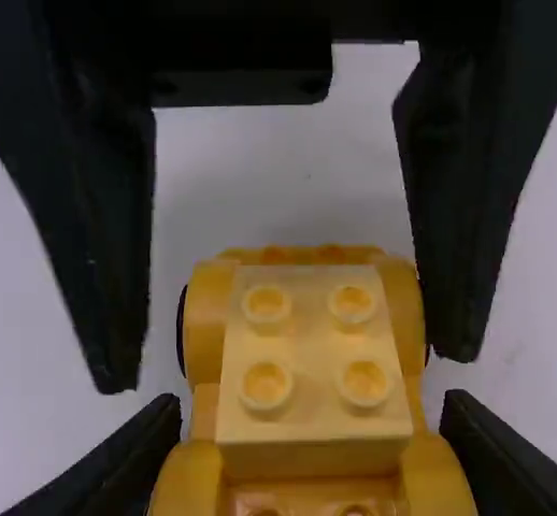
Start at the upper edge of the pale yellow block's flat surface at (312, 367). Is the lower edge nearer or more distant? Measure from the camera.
nearer
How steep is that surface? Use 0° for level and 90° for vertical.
4°
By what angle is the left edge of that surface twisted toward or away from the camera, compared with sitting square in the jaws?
2° toward
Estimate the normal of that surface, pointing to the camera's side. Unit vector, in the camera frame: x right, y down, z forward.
[-0.05, -0.60, -0.80]
